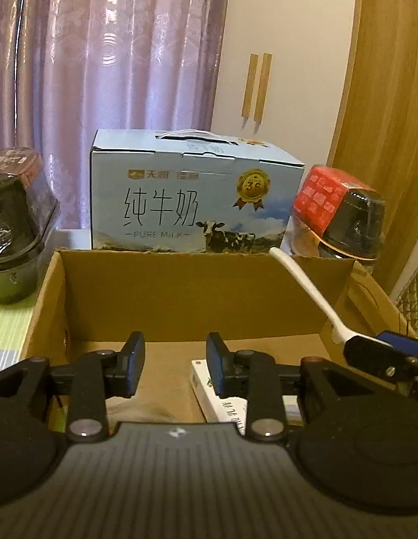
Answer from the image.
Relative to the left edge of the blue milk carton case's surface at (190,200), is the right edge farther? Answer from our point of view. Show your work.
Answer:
Normal (right, down, forward): x=0.26, y=0.58, z=-0.77
Result: yes
